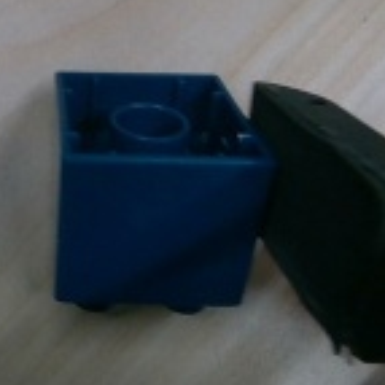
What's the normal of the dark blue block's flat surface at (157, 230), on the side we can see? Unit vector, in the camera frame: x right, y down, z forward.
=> [0.31, 0.49, -0.82]
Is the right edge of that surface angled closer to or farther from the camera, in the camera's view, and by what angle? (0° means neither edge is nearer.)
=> 18 deg farther.
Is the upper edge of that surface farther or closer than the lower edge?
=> Closer.
